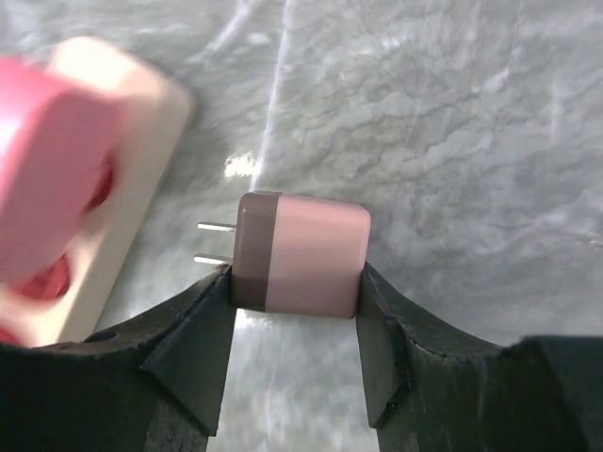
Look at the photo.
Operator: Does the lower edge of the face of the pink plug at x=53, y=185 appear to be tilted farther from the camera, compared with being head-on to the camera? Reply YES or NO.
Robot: YES
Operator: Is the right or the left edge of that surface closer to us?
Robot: left
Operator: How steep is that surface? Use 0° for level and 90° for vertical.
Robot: 80 deg
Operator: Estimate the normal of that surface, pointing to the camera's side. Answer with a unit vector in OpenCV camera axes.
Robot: [0.88, 0.45, 0.16]
